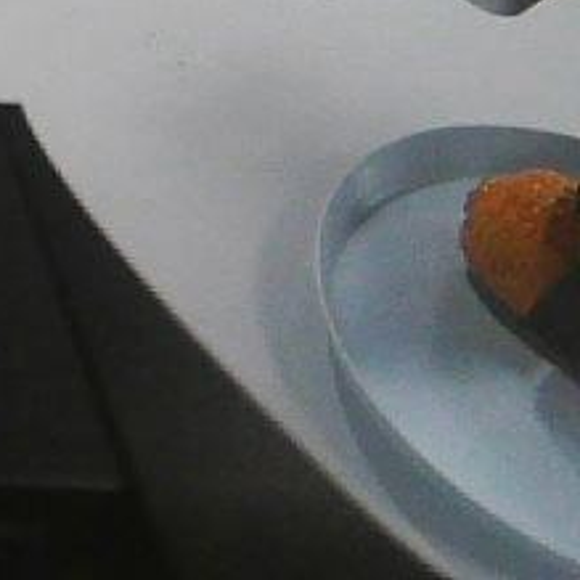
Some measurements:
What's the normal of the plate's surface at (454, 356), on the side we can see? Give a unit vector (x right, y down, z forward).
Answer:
(0.25, -0.59, -0.77)
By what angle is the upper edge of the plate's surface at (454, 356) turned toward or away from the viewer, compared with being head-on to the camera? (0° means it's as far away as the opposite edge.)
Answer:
Away from the viewer by 37°
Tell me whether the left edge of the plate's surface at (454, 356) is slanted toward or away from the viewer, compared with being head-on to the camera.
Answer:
Toward the viewer
